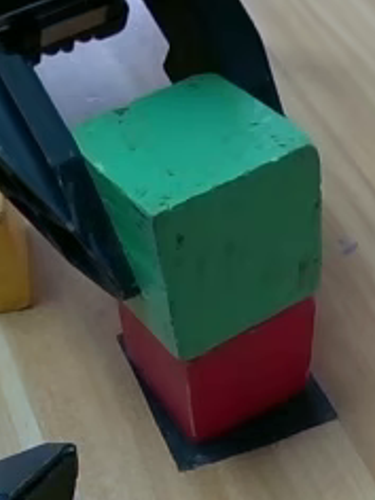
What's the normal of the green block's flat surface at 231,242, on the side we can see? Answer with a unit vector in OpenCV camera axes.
(0.51, 0.47, -0.72)

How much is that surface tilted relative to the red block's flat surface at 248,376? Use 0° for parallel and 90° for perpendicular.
7°

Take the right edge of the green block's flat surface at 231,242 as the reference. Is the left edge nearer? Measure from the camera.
Yes

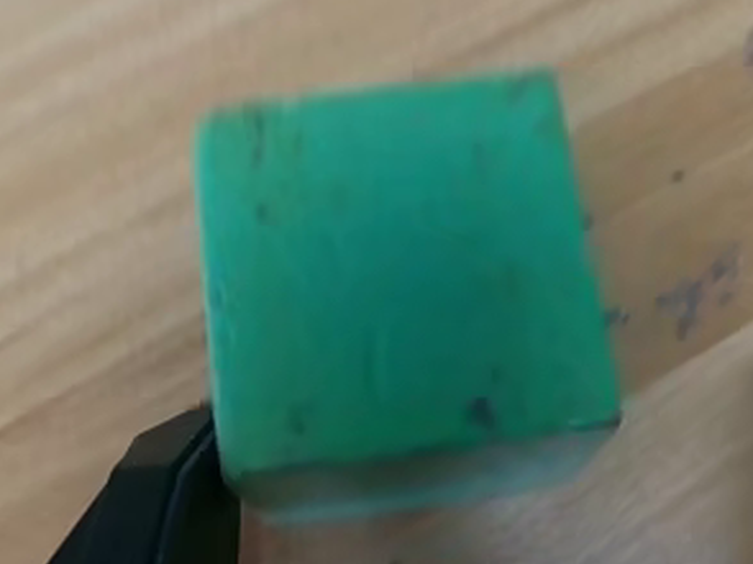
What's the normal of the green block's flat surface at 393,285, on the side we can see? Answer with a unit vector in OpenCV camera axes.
(-0.05, -0.34, -0.94)

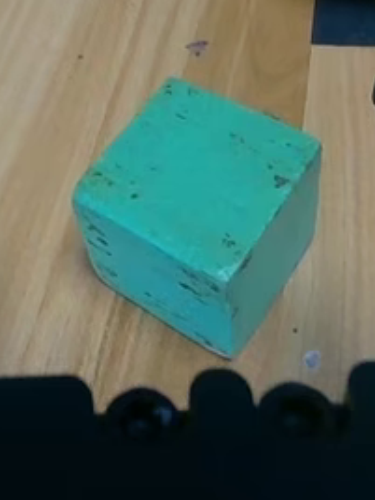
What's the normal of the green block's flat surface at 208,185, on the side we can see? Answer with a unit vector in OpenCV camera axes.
(-0.05, -0.51, -0.86)

